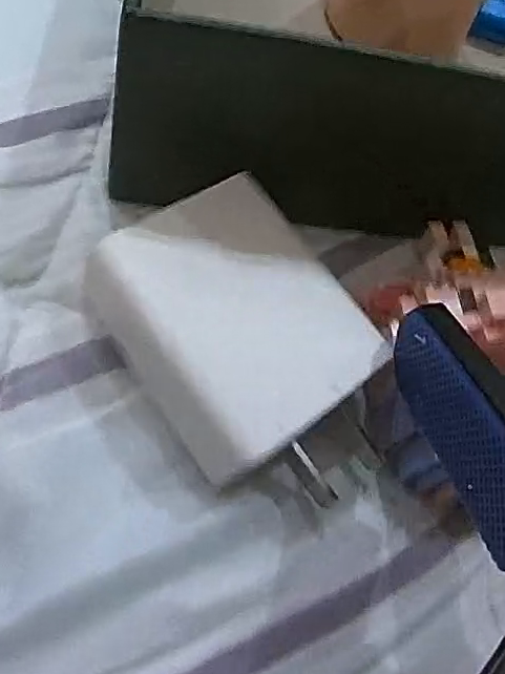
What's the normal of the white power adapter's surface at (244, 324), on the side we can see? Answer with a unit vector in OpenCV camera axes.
x=0.24, y=-0.34, z=-0.91

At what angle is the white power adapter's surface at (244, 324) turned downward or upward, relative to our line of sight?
21 degrees upward

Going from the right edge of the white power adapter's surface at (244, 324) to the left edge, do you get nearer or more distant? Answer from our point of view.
Nearer

